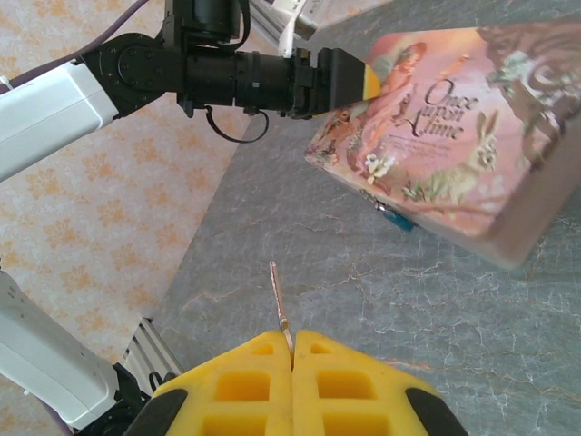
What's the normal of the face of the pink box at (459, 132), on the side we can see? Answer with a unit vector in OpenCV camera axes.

(-0.70, -0.40, -0.59)

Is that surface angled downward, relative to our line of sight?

No.

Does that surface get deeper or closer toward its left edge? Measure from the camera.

Deeper.

